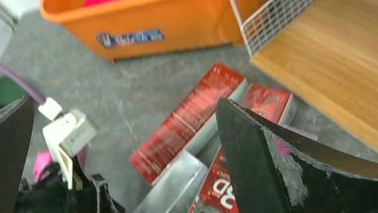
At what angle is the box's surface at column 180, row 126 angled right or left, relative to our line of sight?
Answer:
25 degrees left.
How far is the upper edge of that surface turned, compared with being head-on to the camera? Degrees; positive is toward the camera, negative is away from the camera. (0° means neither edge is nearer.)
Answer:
-26
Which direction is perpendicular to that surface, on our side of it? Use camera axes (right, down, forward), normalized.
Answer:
[-0.37, -0.45, -0.81]
